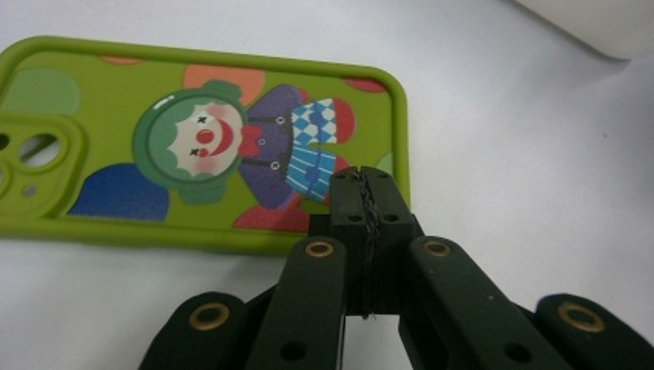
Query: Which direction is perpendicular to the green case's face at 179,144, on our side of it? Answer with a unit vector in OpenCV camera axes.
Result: (0.11, -0.36, -0.93)
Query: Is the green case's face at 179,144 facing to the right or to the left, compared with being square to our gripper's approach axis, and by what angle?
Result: 8 degrees to the right.
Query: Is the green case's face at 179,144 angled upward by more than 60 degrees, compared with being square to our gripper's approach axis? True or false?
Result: False.
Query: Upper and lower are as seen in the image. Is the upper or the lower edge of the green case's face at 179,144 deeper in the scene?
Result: The upper edge.
